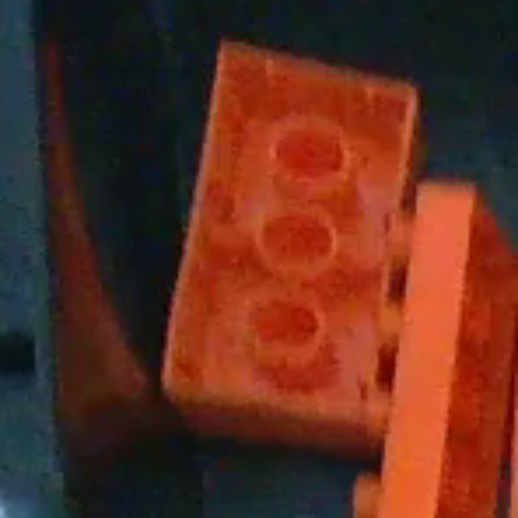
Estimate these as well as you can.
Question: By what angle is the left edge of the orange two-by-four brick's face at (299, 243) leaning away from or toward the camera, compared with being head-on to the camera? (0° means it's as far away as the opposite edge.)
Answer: Away from the camera by 10 deg

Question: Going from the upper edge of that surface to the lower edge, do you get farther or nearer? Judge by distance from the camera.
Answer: Nearer

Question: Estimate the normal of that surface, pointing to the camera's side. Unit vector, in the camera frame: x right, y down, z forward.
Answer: (-0.19, -0.41, -0.89)

